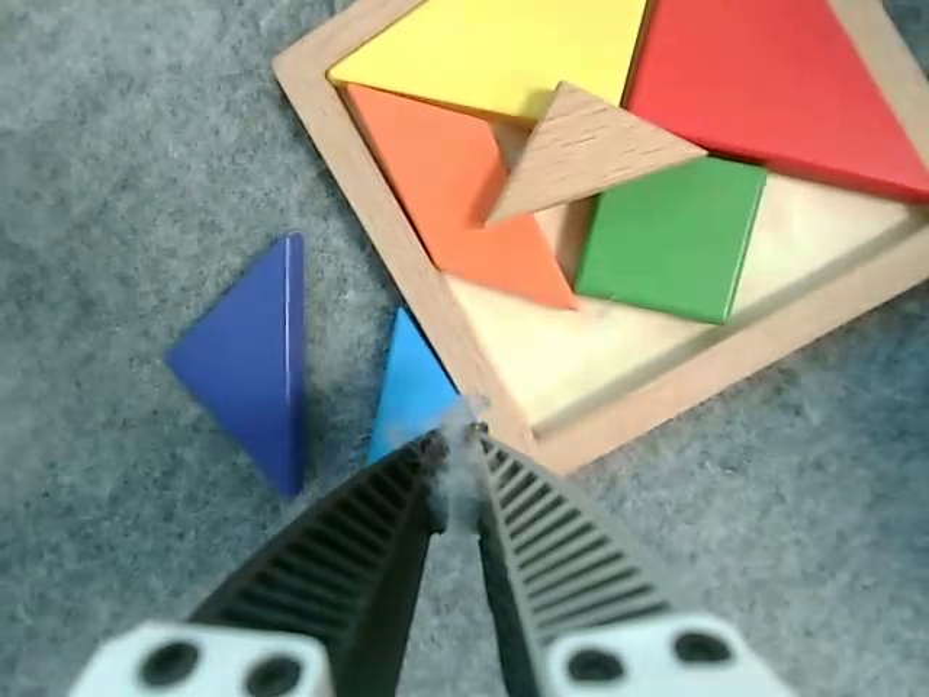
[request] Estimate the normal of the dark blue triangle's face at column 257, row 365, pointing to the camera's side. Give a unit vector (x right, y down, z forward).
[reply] [-0.15, 0.06, -0.99]
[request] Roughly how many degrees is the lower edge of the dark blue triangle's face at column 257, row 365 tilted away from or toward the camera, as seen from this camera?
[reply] Away by 5 degrees.
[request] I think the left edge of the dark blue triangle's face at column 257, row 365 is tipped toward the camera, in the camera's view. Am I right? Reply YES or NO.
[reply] NO
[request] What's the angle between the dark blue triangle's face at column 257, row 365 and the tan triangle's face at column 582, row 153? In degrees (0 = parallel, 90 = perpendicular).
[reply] 4 degrees.
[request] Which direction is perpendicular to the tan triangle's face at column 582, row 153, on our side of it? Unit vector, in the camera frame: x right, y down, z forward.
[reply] [-0.08, 0.04, -1.00]
